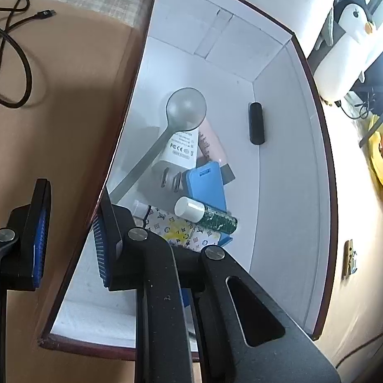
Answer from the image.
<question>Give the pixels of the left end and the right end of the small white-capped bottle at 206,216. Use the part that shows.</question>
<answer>175,204 and 236,228</answer>
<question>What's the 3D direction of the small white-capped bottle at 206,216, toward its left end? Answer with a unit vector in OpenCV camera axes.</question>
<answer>x=-0.78, y=-0.35, z=-0.52</answer>
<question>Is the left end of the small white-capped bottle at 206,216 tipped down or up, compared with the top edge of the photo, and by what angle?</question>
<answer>up by 21 degrees</answer>
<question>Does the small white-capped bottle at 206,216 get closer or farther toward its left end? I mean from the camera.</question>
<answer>closer</answer>
